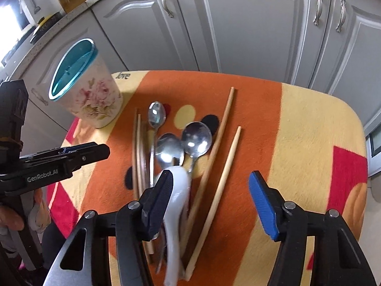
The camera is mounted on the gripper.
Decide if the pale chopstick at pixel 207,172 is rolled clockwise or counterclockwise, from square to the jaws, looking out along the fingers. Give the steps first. Ends: upper 234,87; lower 178,255
Axis, lower to upper (right, down, forward): (0.35, -0.87, 0.34)
Fingers: (0.10, -0.31, 0.94)
Result: clockwise
